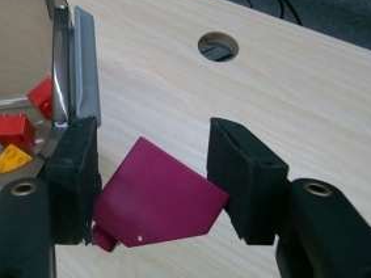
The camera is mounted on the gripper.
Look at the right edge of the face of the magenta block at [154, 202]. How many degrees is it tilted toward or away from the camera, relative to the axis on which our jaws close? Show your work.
Normal (right, down, forward): [0.08, -0.26, -0.96]
Line between the fingertips: [0.98, 0.00, 0.20]
Result: Toward by 6°

